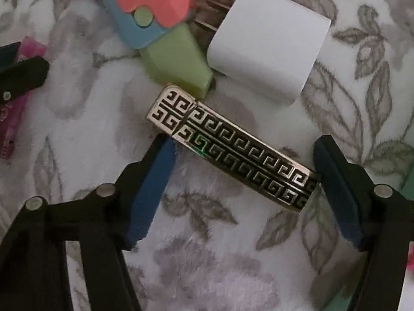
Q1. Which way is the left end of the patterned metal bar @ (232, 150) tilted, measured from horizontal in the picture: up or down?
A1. Up.

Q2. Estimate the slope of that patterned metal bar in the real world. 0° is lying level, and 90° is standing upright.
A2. 3°.

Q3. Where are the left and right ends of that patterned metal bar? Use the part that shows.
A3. (157, 98) and (310, 196)

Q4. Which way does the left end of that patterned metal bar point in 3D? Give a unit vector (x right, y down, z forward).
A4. x=-0.83, y=-0.56, z=0.02

